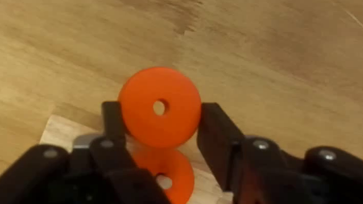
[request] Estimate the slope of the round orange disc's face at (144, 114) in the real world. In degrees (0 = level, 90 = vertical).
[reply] 9 deg
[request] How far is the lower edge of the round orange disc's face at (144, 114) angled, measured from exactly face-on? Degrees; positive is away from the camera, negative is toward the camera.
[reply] -6
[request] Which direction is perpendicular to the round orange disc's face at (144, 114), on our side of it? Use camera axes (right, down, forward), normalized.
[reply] (0.21, -0.13, -0.97)
